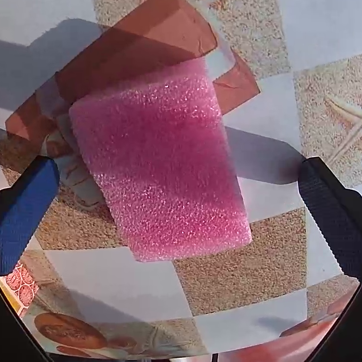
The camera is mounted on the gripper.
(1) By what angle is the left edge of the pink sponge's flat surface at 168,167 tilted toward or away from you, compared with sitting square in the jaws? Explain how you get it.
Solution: Normal (right, down, forward): [-0.03, 0.48, -0.88]
Line between the fingertips: [1.00, 0.00, 0.02]
Result: Away by 3 degrees
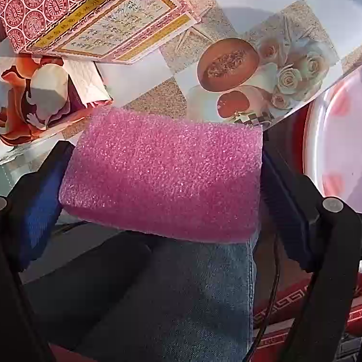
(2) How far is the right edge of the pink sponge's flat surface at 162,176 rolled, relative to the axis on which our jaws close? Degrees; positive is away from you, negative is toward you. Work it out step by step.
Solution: Normal (right, down, forward): [0.01, -0.33, -0.94]
Line between the fingertips: [1.00, -0.01, 0.06]
Result: -2
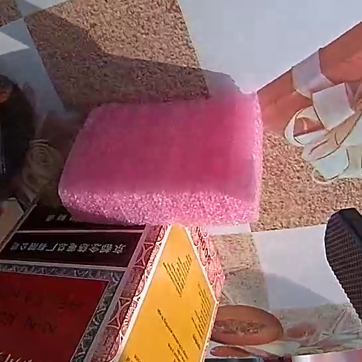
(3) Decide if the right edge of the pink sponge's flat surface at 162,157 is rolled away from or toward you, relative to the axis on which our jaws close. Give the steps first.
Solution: Normal (right, down, forward): [-0.23, -0.56, -0.80]
Line between the fingertips: [1.00, -0.01, 0.07]
Result: Toward
